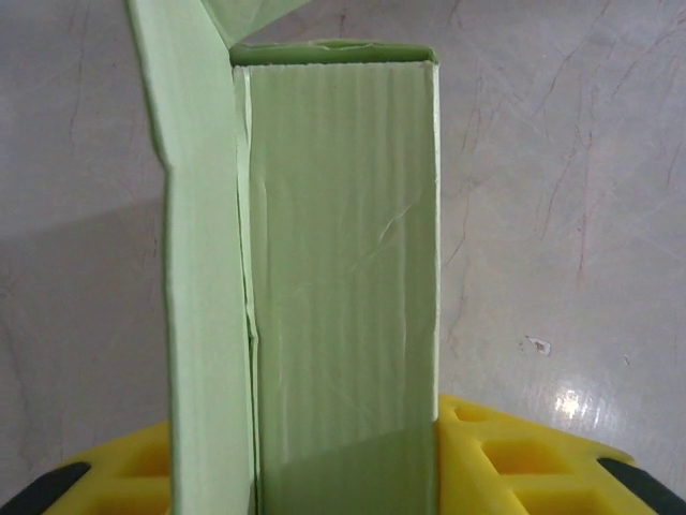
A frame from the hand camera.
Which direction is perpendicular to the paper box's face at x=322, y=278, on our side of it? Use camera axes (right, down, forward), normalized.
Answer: (0.02, 0.01, -1.00)
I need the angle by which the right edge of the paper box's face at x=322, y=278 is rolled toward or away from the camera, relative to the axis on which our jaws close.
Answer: 0 degrees
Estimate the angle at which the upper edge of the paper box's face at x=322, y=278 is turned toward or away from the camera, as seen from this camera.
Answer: toward by 3 degrees
